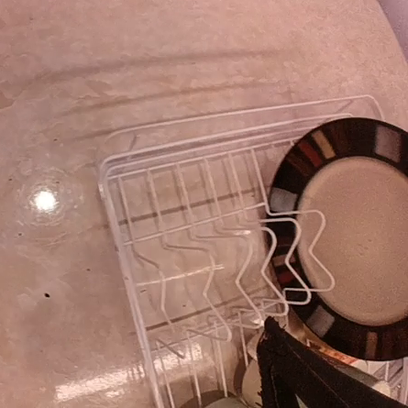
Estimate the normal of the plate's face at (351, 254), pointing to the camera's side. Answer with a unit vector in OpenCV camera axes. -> x=-0.75, y=0.20, z=-0.63
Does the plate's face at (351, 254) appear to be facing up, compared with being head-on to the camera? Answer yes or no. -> no
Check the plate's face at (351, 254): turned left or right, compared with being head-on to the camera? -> left
